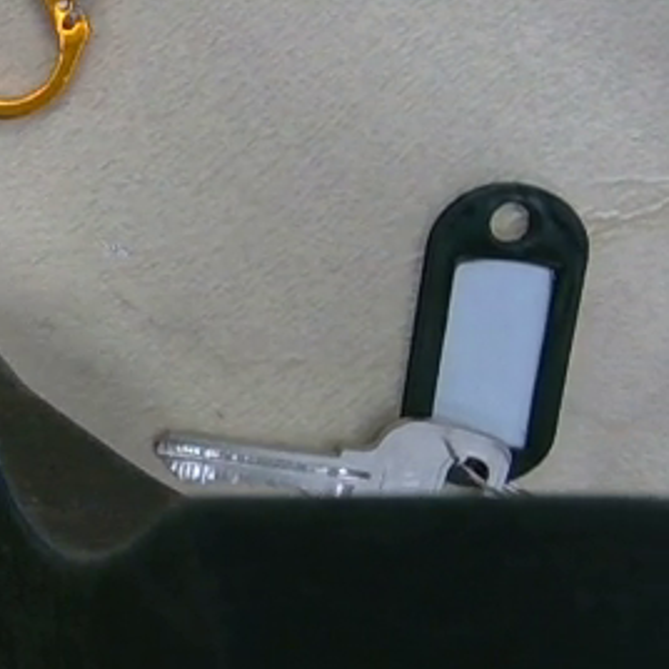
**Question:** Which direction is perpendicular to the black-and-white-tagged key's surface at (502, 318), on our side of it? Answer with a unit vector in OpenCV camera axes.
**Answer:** x=0.25, y=0.28, z=-0.93

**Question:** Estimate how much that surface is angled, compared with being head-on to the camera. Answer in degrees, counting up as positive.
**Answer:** -16

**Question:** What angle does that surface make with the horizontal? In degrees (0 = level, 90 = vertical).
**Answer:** 2°

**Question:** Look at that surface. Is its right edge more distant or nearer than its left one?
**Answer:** More distant

